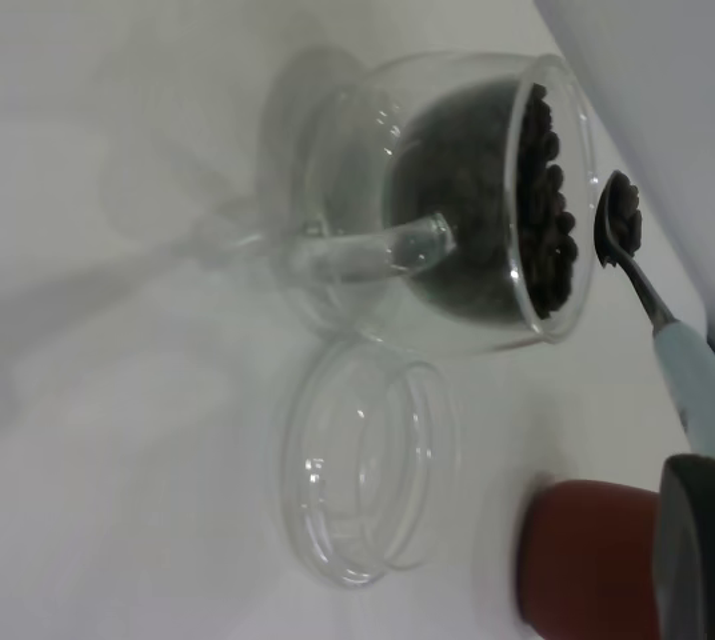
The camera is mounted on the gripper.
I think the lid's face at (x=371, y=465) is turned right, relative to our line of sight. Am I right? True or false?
true

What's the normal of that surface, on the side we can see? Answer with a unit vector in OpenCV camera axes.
[0.84, 0.03, -0.54]

